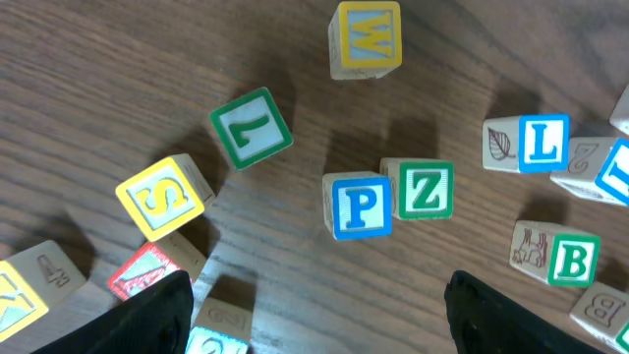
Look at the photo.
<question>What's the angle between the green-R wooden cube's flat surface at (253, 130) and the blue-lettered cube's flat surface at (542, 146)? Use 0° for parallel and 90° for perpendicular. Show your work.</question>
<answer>Normal (right, down, forward): (0.12, 0.10, -0.99)
Other normal: (0.10, 0.11, -0.99)
Result: 1°</answer>
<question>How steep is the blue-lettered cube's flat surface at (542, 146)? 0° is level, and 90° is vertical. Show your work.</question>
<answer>Normal (right, down, forward): (0.10, 0.11, -0.99)
Up: (0.13, 0.10, -0.99)
Result: 2°</answer>
